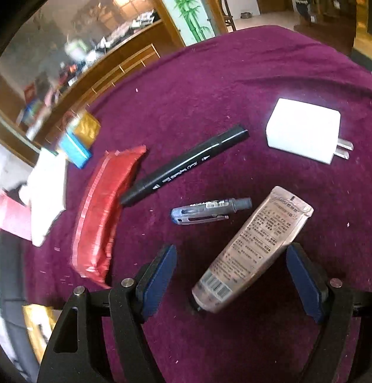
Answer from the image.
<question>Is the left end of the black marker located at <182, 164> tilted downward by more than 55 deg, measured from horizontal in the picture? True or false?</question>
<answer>False.</answer>
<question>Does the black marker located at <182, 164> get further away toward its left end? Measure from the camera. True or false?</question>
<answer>True.</answer>
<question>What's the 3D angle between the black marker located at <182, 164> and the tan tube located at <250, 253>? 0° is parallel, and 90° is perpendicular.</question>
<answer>22 deg.</answer>
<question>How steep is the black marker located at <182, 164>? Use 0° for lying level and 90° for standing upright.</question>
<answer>0 deg.</answer>
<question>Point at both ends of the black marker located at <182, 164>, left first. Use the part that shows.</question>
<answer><121, 204> and <247, 129></answer>
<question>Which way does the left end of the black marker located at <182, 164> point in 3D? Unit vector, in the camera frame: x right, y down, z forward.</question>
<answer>x=-0.85, y=0.48, z=0.24</answer>
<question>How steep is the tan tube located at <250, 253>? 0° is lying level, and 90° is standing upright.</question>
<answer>0 deg.</answer>
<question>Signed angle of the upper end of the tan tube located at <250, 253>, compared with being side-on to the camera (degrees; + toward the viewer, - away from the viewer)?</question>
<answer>2</answer>
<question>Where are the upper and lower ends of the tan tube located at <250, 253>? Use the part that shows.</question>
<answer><298, 195> and <198, 306></answer>
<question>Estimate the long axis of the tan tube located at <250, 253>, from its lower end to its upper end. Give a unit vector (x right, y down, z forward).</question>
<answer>x=0.67, y=-0.74, z=-0.02</answer>
